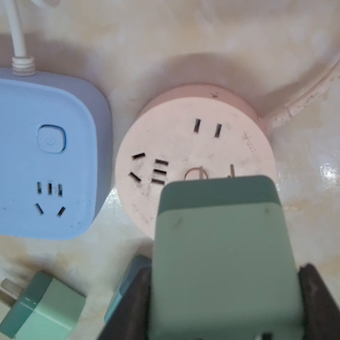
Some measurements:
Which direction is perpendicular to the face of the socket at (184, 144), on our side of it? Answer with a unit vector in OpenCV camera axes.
(-0.15, 0.47, -0.87)
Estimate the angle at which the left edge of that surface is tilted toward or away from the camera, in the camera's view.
7° away from the camera
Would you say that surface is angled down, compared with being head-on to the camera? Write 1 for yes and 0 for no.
1
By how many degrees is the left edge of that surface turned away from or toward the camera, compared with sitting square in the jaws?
0°
